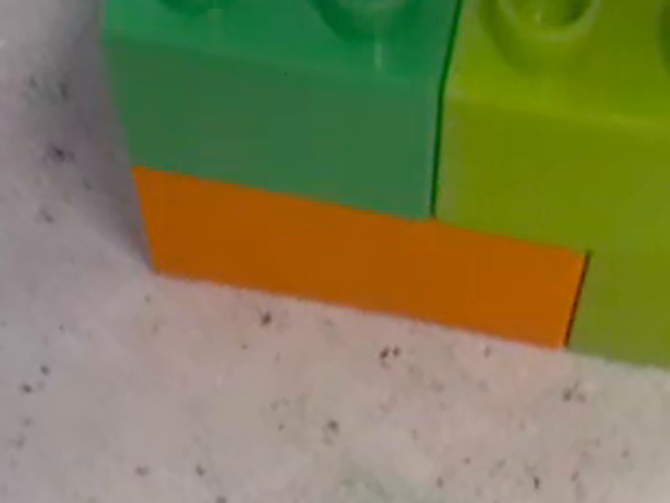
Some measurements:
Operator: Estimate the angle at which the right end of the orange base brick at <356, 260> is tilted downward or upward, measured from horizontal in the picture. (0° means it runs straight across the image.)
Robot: Down by 11°.
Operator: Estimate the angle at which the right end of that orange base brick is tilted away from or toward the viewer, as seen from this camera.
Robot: Toward by 6°.
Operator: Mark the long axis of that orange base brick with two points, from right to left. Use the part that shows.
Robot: <577, 304> and <131, 215>
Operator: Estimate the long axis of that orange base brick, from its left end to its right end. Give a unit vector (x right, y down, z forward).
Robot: x=0.98, y=0.18, z=-0.12
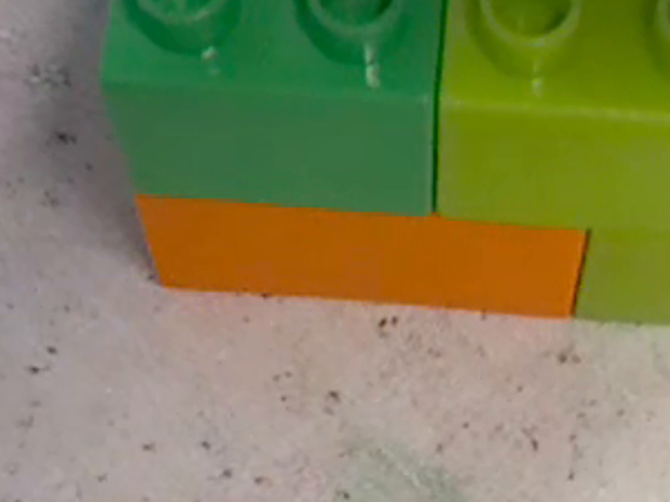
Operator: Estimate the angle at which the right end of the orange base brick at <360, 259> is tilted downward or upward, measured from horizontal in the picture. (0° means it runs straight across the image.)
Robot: Down by 5°.
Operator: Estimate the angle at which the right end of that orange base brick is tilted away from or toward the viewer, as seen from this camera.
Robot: Toward by 4°.
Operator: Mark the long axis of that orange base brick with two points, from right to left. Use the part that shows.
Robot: <582, 278> and <135, 239>
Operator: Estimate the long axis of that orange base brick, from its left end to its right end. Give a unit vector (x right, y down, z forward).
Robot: x=0.99, y=0.08, z=-0.09
